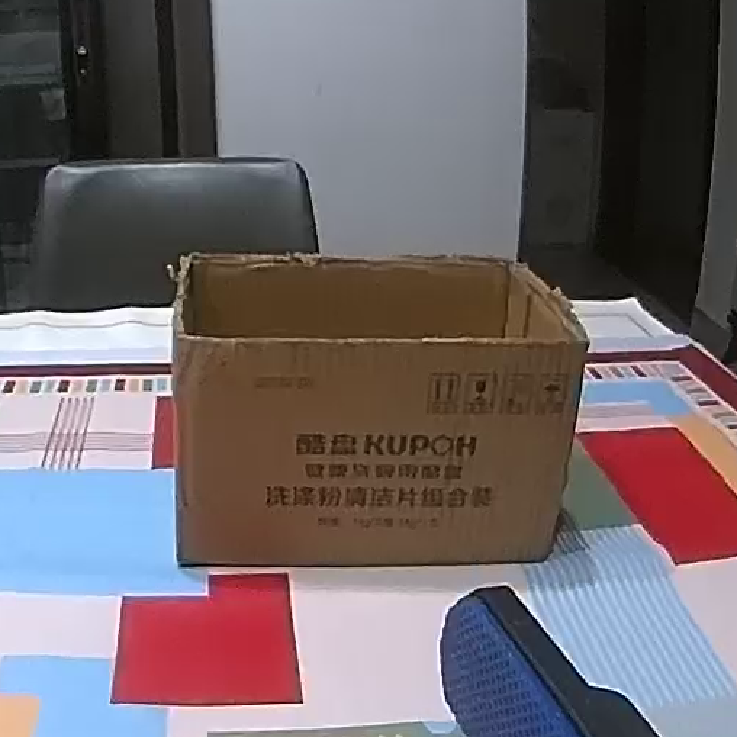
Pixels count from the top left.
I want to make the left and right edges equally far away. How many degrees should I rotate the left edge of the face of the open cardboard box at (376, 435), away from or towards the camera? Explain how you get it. Normal (right, down, forward): (0.12, 0.43, -0.90)
Result: turn it 8 degrees away from the camera
